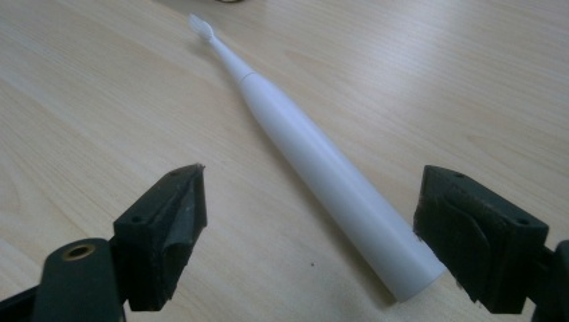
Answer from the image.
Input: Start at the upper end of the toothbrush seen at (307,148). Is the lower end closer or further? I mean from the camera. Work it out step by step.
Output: Ends: lower (426,286); upper (192,14)
Axis, upper to lower (right, down, forward): x=0.54, y=0.69, z=-0.49
Result: Closer.
